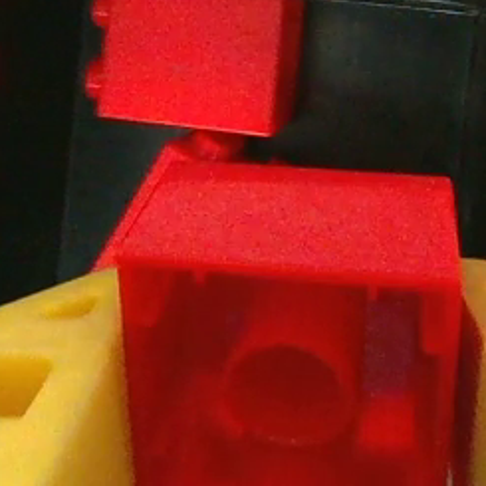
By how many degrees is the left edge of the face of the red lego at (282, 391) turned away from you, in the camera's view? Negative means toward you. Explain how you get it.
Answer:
Normal (right, down, forward): (-0.15, 0.47, -0.87)
Result: 7
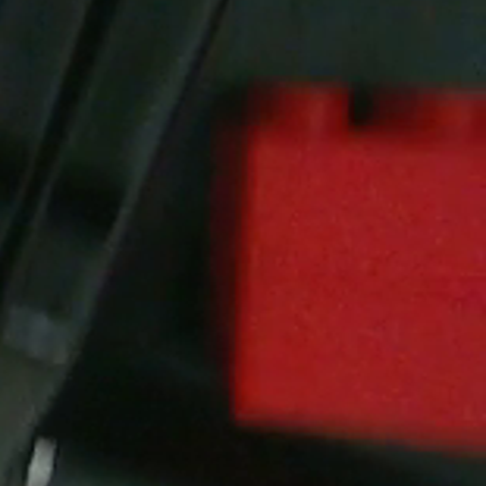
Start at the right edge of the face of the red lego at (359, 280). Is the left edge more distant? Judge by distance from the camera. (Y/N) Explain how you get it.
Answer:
Normal (right, down, forward): (0.17, 0.13, -0.98)
Result: N
